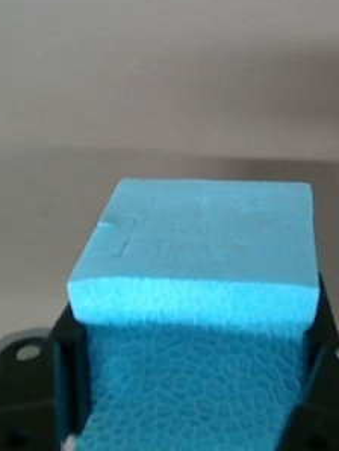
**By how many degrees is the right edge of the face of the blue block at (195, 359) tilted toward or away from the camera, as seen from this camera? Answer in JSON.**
{"direction": "toward", "degrees": 7}

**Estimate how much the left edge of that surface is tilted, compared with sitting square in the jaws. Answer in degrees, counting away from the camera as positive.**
2

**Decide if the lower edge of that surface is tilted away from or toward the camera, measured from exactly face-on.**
away

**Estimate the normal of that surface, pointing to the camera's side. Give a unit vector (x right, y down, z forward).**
[-0.15, 0.33, -0.93]

